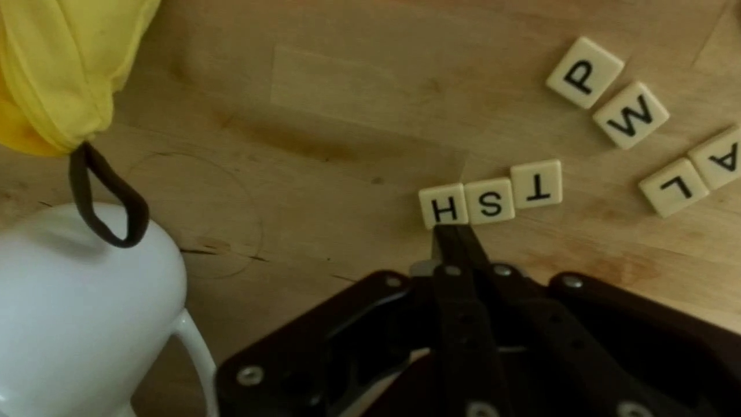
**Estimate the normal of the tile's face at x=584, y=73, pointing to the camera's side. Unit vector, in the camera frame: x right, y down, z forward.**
x=-0.12, y=0.46, z=-0.88

